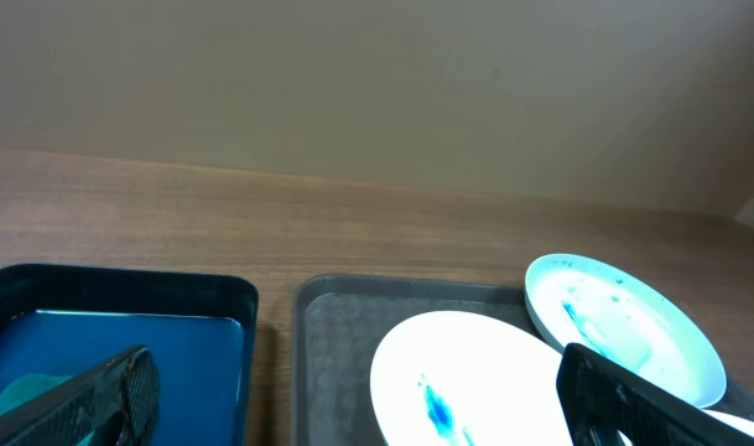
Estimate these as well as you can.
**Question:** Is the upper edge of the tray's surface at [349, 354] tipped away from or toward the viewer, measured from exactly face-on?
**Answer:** away

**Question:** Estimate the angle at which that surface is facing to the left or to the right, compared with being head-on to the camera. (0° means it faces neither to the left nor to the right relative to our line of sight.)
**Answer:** 14° right

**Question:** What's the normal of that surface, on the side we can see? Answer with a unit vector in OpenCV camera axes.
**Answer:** (0.22, -0.85, -0.47)

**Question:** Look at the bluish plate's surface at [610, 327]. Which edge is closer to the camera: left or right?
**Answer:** left

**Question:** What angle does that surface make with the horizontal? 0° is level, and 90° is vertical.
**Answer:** 7°

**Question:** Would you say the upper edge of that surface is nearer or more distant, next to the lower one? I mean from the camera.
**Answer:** more distant

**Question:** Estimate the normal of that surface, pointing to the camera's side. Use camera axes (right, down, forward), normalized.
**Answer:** (0.24, -0.79, -0.57)

